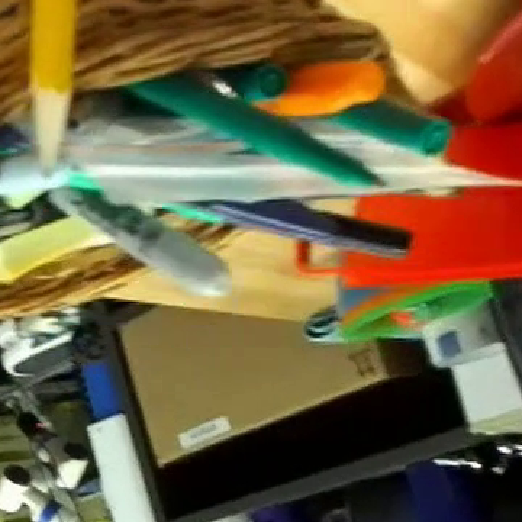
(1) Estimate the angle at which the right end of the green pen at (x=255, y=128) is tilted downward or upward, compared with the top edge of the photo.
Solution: 24° downward
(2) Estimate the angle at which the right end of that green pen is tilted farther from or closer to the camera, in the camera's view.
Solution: 30° closer to the camera
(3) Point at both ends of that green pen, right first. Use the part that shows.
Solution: (x=381, y=184) and (x=132, y=74)
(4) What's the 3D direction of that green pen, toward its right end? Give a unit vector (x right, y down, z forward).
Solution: (0.78, 0.43, -0.45)
